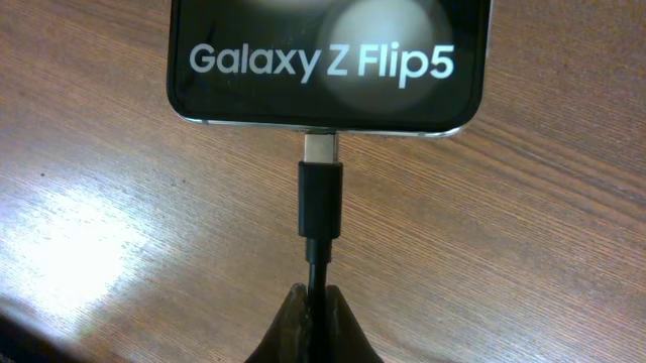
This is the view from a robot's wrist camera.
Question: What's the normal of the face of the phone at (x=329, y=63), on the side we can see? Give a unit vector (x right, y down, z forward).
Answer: [-0.11, 0.13, -0.99]

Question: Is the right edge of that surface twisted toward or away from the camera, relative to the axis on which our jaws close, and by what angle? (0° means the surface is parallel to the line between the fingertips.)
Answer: 6° toward

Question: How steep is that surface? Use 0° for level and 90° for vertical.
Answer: 10°

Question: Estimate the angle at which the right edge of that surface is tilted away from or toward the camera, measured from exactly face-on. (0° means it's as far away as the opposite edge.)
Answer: 5° toward

